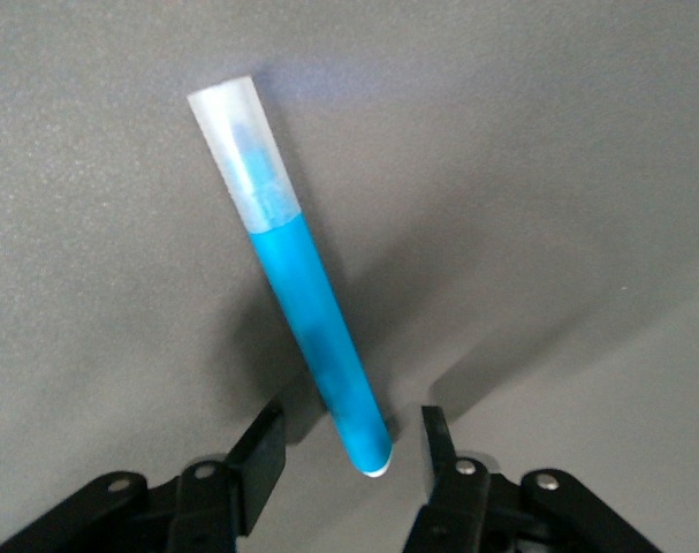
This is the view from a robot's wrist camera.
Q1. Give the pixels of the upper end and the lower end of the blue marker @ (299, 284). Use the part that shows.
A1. (215, 85) and (381, 474)

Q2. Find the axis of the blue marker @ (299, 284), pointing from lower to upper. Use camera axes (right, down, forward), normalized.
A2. x=-0.31, y=-0.85, z=-0.42

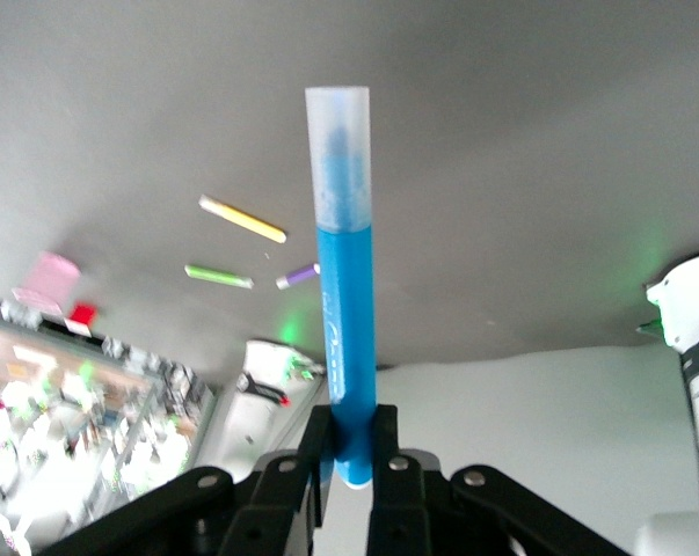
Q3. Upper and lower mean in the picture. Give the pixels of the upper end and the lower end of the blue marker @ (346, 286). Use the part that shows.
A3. (335, 87) and (358, 487)

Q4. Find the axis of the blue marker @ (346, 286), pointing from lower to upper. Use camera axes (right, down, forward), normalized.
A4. x=-0.05, y=-0.92, z=-0.38

